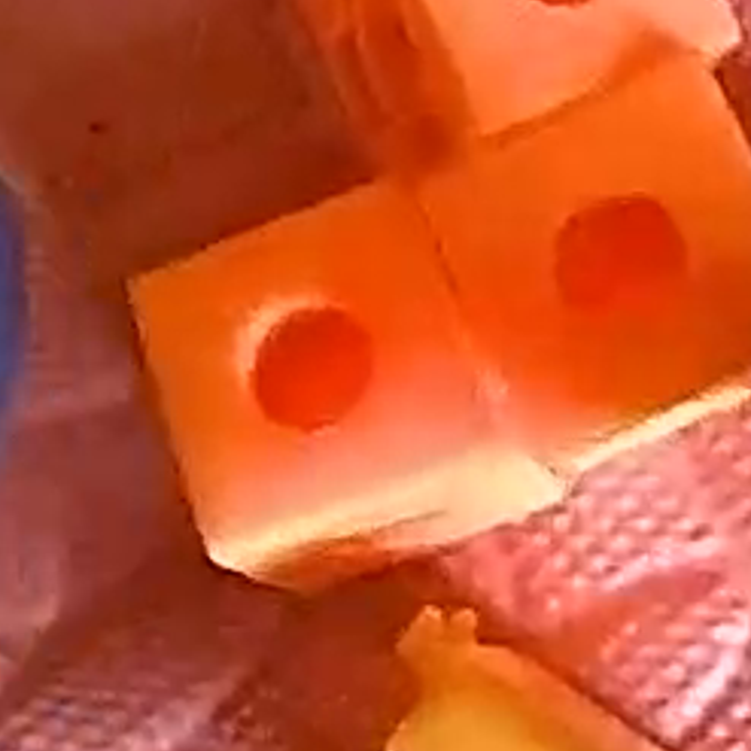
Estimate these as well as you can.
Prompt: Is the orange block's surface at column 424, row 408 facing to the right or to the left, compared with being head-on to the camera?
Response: Left

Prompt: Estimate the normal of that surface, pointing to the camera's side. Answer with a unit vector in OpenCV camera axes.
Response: (-0.20, -0.12, -0.97)

